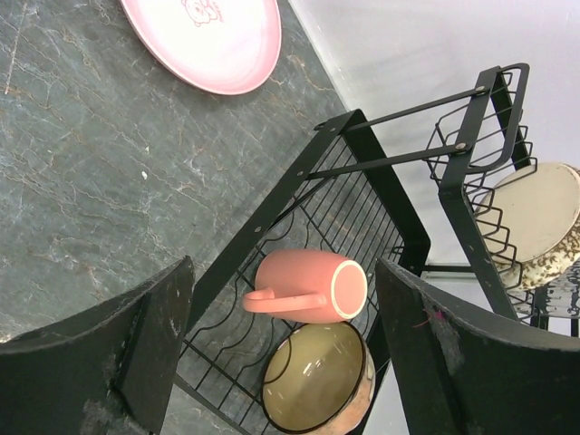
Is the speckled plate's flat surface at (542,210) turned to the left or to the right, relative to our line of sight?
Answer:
To the left.
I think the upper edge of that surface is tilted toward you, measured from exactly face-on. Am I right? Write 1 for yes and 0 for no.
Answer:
0
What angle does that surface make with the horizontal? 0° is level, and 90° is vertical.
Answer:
88°.
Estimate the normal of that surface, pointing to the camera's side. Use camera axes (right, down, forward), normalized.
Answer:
(-0.53, -0.72, -0.44)
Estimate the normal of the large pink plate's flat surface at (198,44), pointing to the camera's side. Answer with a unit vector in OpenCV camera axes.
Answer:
(0.67, -0.12, -0.73)
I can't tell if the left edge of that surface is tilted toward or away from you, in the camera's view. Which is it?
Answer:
Toward me.
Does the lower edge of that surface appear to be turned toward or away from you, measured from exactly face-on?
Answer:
Toward me.
